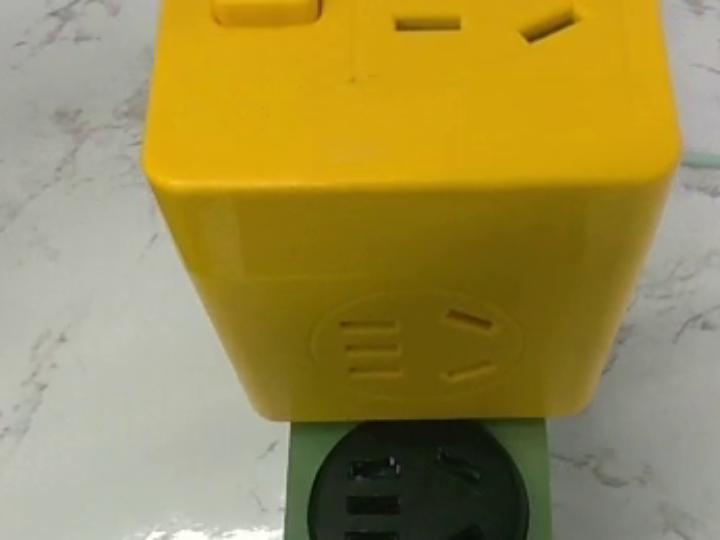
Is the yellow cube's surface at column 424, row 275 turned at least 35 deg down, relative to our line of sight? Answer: yes
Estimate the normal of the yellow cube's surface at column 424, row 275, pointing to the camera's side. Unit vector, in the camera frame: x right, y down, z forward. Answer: x=-0.03, y=0.76, z=-0.64
